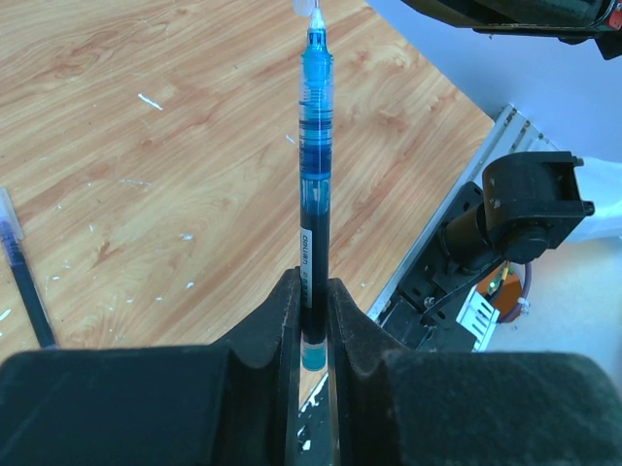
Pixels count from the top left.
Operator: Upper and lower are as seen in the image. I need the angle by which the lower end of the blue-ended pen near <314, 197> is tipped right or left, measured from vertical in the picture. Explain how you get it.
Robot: Ends: lower <313, 370>; upper <316, 8>
Result: 0 degrees
